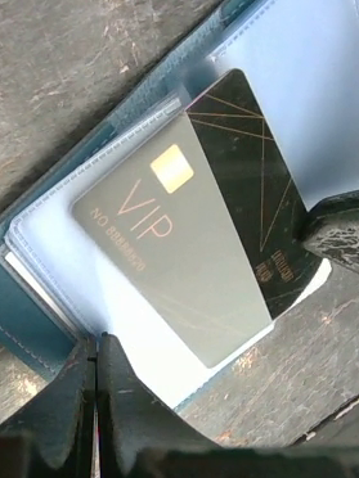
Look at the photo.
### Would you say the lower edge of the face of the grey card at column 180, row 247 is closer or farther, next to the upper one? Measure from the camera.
farther

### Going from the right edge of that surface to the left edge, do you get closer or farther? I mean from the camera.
closer

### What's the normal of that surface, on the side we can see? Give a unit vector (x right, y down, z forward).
[0.49, 0.41, -0.77]

